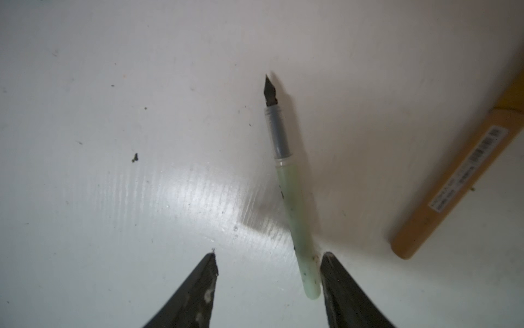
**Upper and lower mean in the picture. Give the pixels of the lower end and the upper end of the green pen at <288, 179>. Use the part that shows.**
<314, 299> and <265, 75>

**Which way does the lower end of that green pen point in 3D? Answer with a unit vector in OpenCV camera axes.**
x=0.25, y=0.95, z=0.19

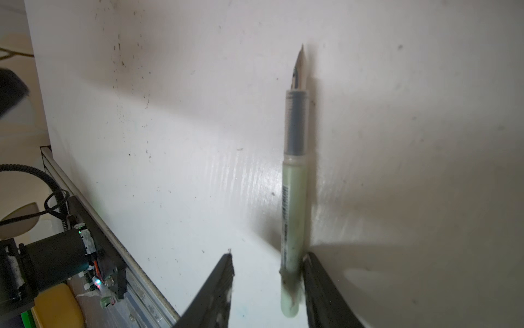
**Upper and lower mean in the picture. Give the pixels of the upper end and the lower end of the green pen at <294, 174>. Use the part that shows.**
<298, 45> and <289, 317>

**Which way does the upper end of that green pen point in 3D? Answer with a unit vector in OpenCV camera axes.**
x=0.00, y=-0.98, z=-0.20

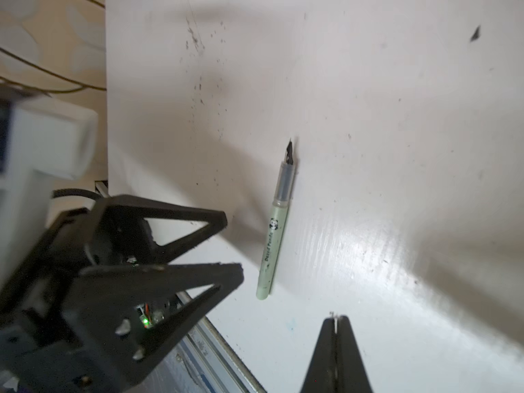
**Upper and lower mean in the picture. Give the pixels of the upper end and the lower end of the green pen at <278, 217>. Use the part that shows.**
<293, 141> and <262, 299>

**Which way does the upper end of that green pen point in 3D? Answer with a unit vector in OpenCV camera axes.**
x=0.17, y=-0.93, z=-0.32

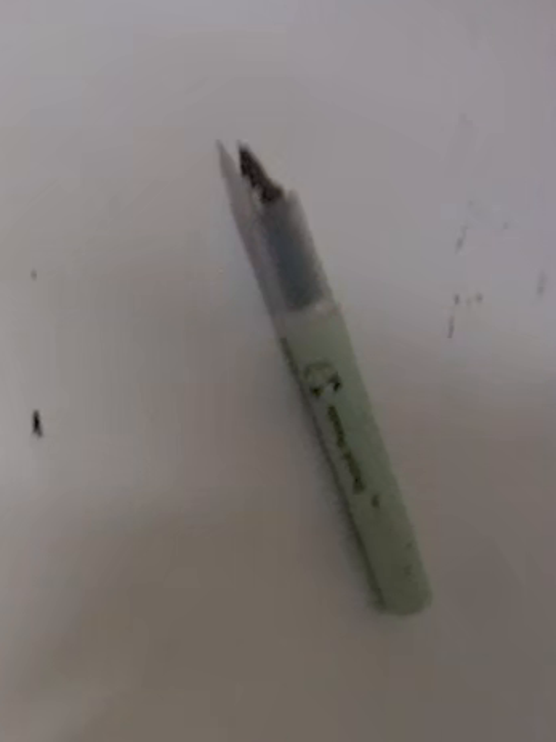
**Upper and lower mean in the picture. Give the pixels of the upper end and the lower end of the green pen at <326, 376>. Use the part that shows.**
<239, 136> and <412, 614>

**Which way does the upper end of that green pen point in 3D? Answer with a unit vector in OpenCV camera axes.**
x=-0.37, y=-0.90, z=-0.20

